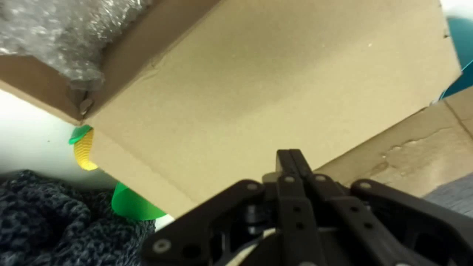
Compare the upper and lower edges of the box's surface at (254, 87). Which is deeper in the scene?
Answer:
lower
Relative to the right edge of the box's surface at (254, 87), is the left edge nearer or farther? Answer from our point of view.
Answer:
nearer
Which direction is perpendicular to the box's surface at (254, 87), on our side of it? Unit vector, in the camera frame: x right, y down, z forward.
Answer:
x=0.14, y=0.60, z=-0.79
